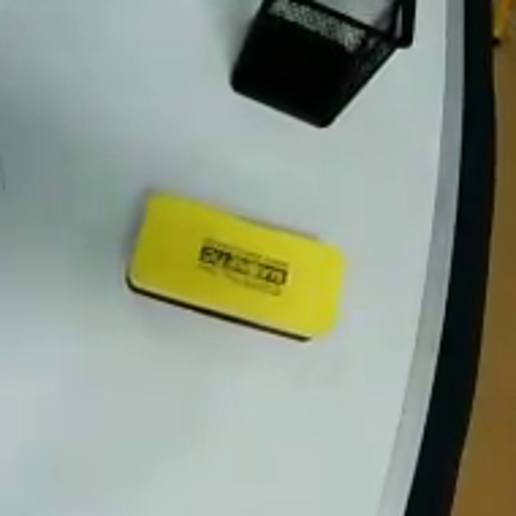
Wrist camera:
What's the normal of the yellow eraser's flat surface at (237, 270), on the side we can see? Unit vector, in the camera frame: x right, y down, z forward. x=0.30, y=-0.26, z=-0.92
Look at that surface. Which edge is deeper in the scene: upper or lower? the upper edge
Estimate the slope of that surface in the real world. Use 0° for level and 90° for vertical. 2 deg
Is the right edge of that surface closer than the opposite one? no
